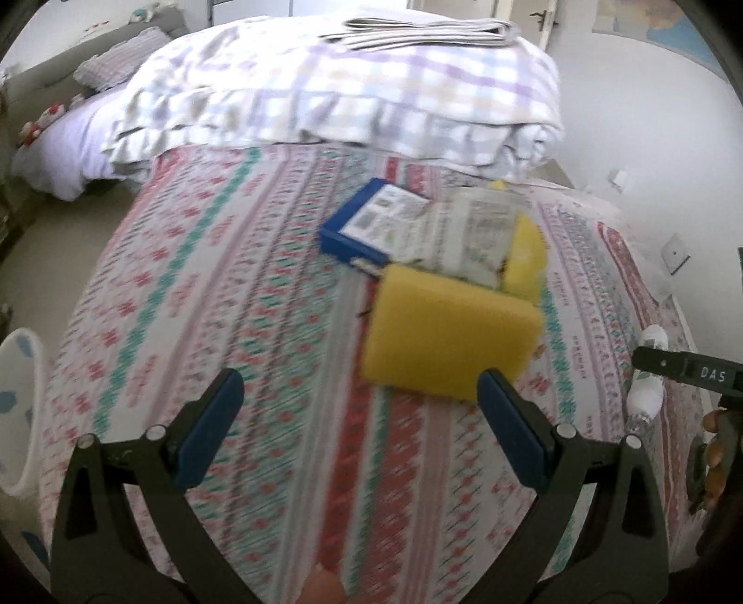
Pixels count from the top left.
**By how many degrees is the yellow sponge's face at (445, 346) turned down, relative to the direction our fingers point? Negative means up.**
6

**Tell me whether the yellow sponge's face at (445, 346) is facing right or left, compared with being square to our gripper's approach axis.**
left

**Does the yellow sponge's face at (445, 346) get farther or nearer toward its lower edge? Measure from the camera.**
farther

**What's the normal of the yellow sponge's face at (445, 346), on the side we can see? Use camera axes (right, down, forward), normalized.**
[-0.13, 0.39, -0.91]

